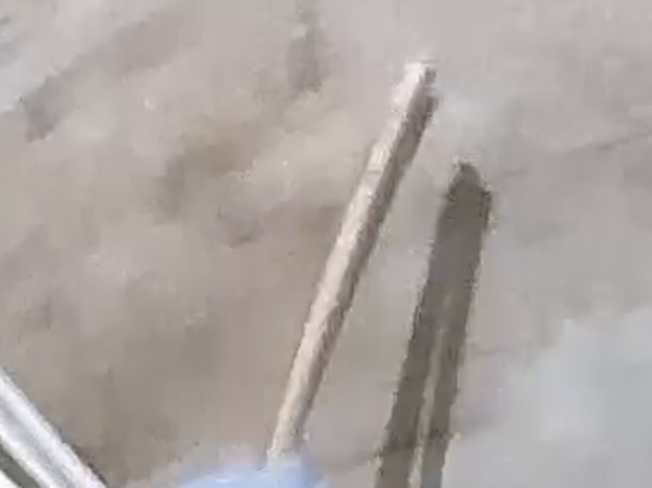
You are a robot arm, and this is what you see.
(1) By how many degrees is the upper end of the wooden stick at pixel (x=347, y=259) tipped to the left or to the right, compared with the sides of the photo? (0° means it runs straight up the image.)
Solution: 21 degrees right.
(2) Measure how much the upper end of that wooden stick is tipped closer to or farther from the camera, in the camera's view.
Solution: 17 degrees farther.
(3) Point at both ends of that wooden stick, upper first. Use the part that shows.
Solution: (x=432, y=62) and (x=275, y=464)
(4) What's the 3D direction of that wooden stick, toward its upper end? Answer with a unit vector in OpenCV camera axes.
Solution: (0.30, -0.91, 0.29)
